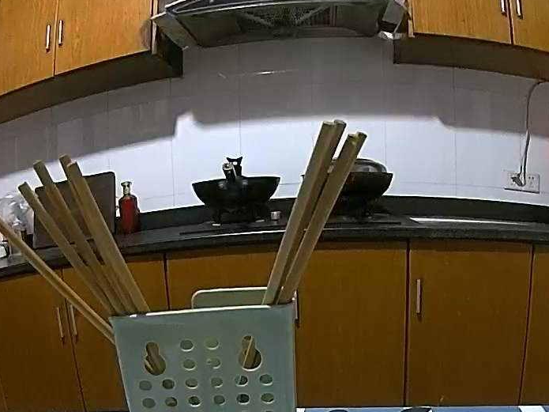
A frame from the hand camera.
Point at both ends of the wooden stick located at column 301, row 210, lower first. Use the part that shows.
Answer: column 267, row 304 and column 337, row 119
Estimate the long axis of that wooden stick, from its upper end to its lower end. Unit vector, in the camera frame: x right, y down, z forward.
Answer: (-0.28, 0.87, 0.40)
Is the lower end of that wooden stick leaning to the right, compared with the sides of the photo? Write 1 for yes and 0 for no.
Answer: 0
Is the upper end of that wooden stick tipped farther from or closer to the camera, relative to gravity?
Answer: closer to the camera
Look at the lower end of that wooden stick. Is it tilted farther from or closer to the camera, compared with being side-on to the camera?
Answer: farther from the camera
